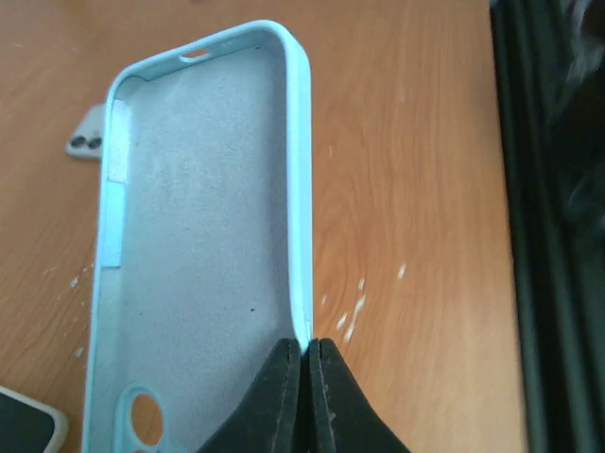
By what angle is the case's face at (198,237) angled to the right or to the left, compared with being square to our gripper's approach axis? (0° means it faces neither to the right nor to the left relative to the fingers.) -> 28 degrees left
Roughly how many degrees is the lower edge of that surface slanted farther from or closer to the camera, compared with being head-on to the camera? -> 6 degrees closer
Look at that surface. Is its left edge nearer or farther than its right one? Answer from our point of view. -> farther
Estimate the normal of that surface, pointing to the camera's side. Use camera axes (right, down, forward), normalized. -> [-0.42, -0.11, -0.90]
